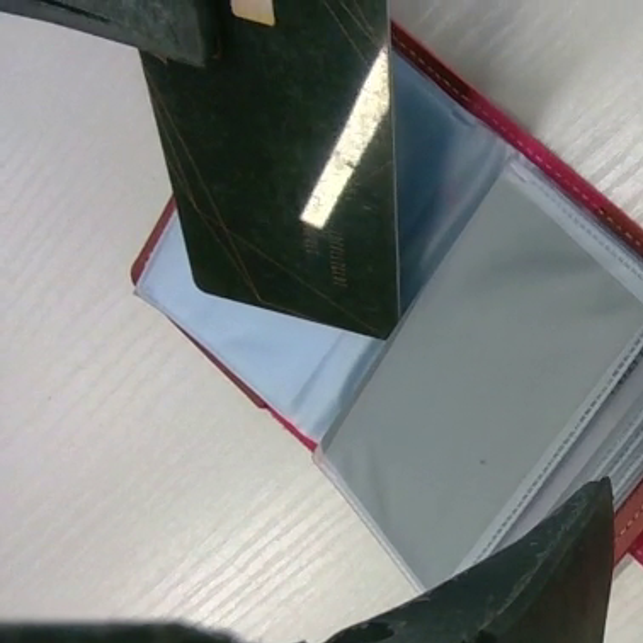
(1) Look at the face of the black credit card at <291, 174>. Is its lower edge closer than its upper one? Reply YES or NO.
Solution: NO
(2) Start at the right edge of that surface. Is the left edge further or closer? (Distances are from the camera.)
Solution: Further
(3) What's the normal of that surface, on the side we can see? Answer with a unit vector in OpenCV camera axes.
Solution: [-0.46, 0.44, -0.77]
